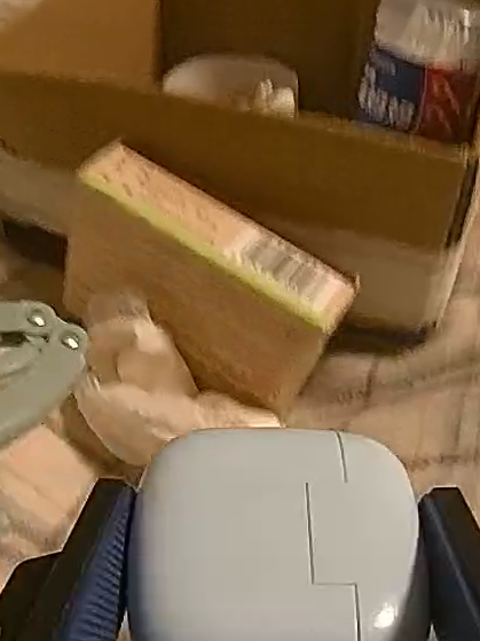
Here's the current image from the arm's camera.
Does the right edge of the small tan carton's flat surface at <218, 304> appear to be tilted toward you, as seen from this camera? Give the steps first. Normal (right, down, forward): [-0.43, 0.48, -0.76]
Result: yep
